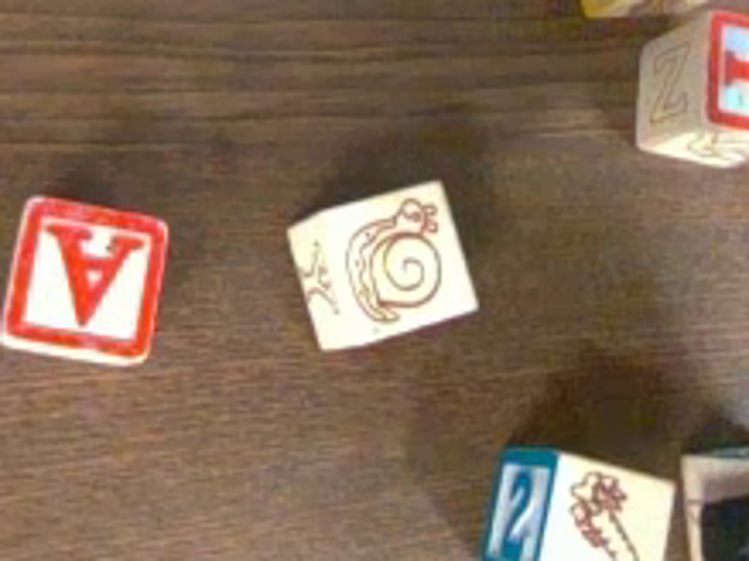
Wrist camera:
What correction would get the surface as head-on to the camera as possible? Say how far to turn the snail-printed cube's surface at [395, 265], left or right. turn it left by 19 deg
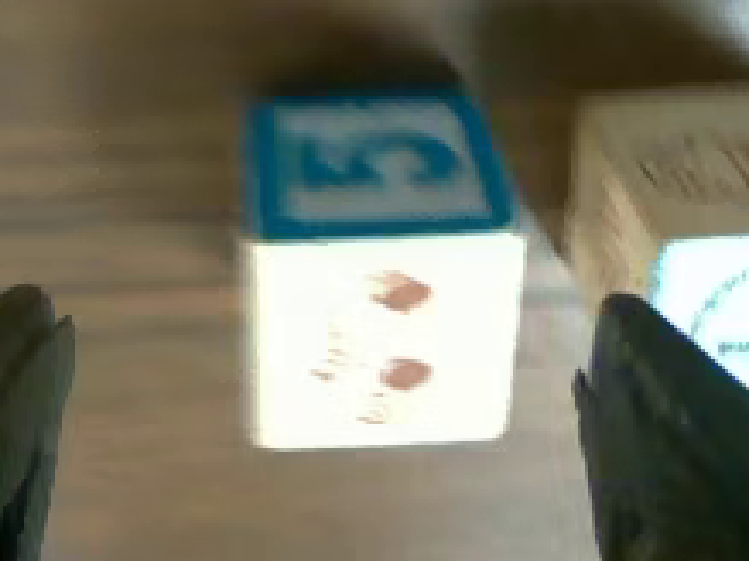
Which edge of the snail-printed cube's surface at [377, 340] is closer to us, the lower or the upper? upper
